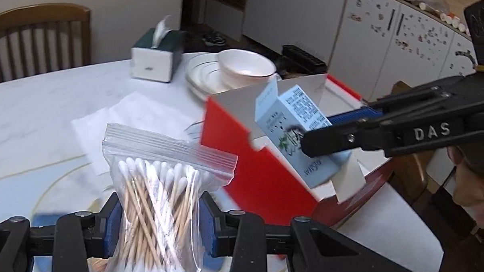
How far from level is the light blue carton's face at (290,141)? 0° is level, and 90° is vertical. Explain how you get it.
Normal (right, down, forward): (-0.48, 0.26, -0.84)
Up: (0.22, -0.78, -0.58)
Result: 80 deg
